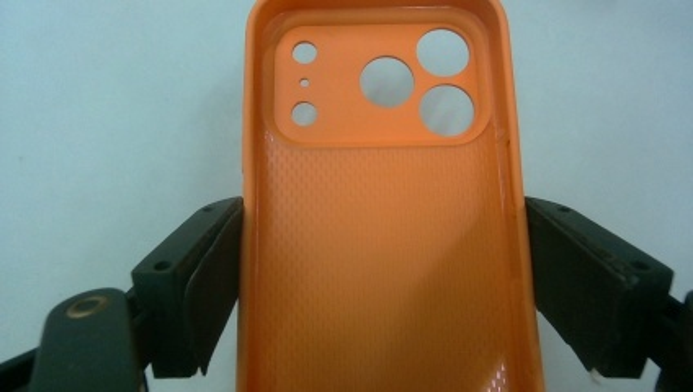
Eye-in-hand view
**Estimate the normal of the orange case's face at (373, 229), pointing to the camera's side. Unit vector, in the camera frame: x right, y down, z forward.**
[0.00, -0.16, -0.99]

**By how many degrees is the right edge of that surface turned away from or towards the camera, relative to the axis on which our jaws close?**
0 degrees

